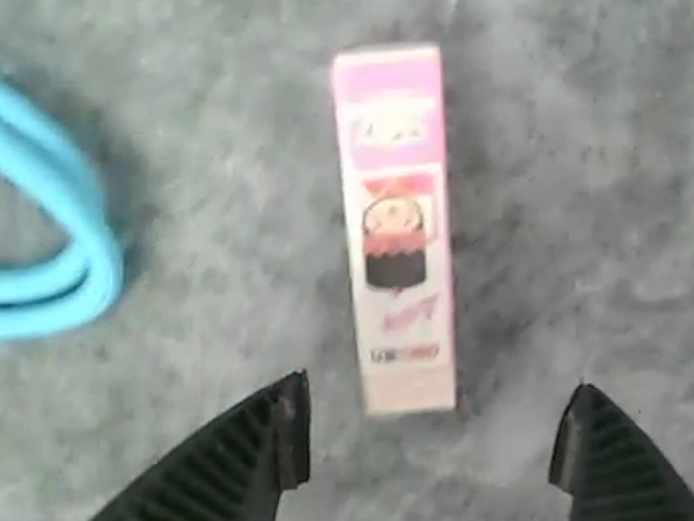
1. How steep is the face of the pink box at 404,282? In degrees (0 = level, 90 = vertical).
7 degrees
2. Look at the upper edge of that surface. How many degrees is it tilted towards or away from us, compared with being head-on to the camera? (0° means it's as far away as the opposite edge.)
Towards us by 23 degrees
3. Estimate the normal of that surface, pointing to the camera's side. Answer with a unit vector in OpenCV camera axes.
(0.01, 0.36, -0.93)
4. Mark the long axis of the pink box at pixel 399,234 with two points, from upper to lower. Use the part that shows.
383,47 and 413,412
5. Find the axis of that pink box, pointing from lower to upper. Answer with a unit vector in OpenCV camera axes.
(-0.10, -0.94, -0.33)
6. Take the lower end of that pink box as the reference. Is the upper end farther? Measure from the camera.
No
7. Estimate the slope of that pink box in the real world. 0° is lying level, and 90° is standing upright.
5 degrees
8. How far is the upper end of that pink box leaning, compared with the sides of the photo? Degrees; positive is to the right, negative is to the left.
-5
